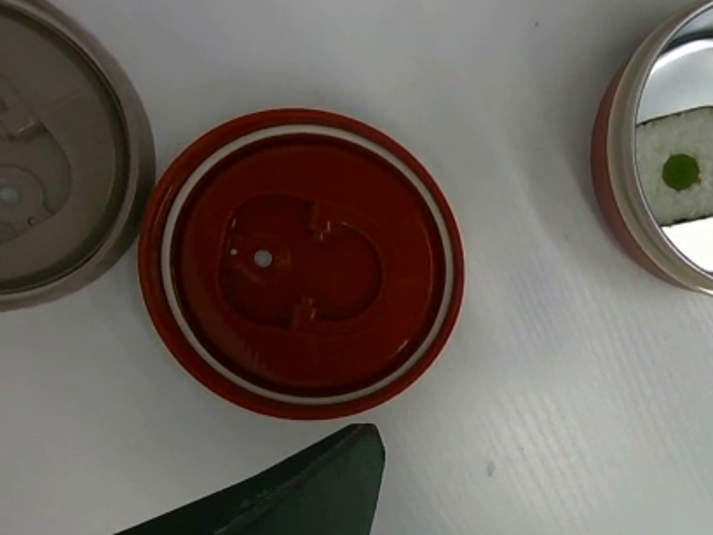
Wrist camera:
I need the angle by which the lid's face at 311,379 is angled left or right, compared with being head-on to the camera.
8° left
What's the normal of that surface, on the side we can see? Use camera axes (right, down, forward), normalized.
(-0.09, 0.02, -1.00)
